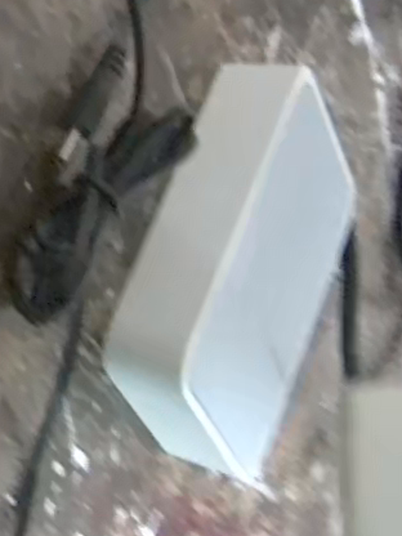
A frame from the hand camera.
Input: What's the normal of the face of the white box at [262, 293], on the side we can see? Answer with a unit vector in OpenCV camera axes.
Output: (0.91, 0.17, -0.39)
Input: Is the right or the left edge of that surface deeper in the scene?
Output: The right edge
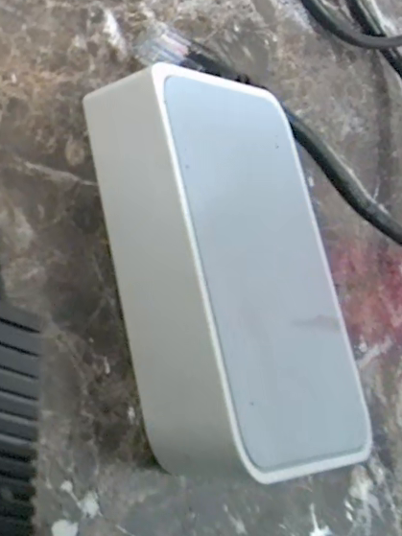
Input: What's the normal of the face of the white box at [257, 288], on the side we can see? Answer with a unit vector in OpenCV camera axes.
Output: (0.86, -0.18, -0.48)
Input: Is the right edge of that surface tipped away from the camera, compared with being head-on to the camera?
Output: Yep
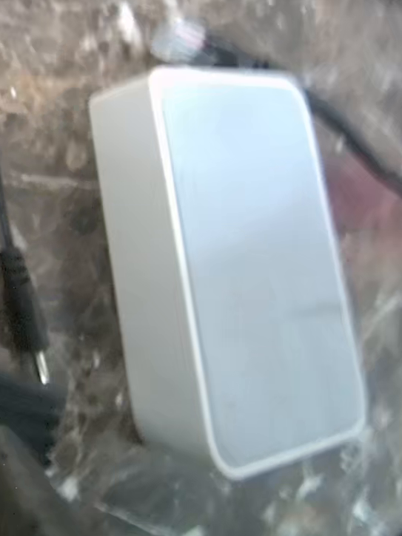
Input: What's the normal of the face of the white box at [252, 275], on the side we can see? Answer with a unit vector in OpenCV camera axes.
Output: (0.81, -0.03, -0.58)
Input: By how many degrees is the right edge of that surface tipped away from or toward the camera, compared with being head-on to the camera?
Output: 58° away from the camera
